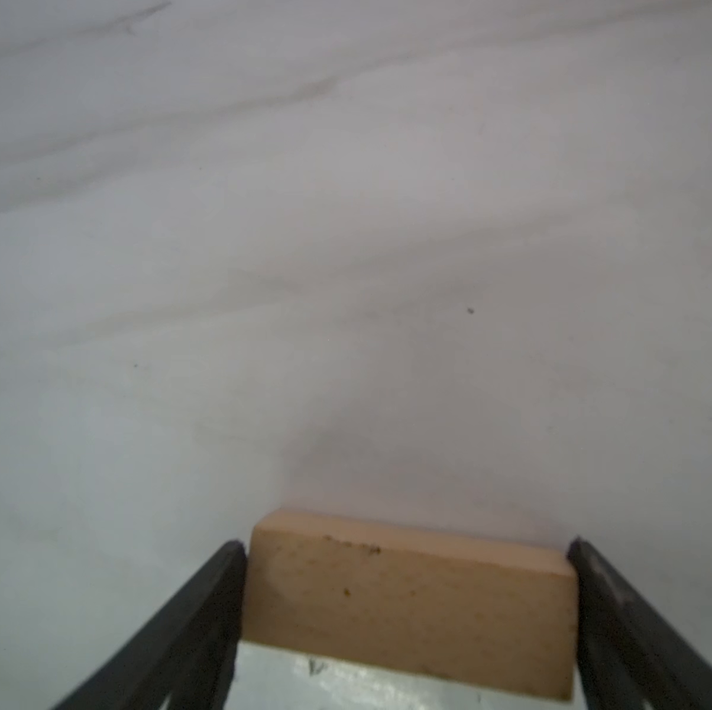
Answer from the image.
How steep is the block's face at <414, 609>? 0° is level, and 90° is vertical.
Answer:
7 degrees
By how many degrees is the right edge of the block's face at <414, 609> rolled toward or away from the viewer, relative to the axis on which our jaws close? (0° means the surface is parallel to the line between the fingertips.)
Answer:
toward by 7 degrees
